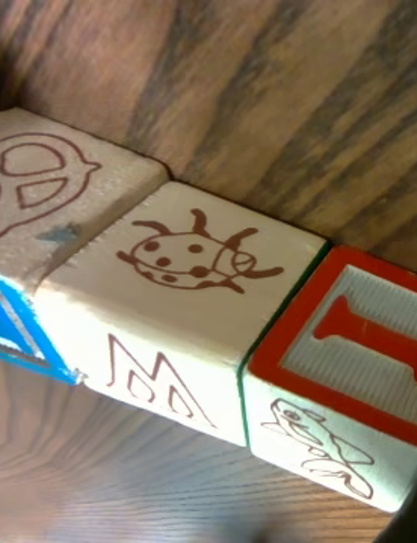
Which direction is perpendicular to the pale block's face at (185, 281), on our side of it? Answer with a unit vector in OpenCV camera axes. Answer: [-0.13, -0.56, -0.82]
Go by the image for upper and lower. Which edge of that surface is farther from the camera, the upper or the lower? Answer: upper
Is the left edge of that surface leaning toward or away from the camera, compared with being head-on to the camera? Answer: away
